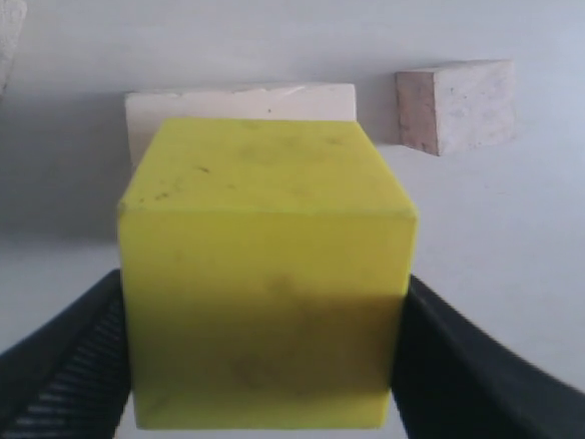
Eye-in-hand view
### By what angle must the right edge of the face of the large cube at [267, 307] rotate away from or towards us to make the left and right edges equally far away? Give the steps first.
Normal (right, down, forward): [0.09, 0.45, -0.89]
Result: Turn it 3 deg towards us.

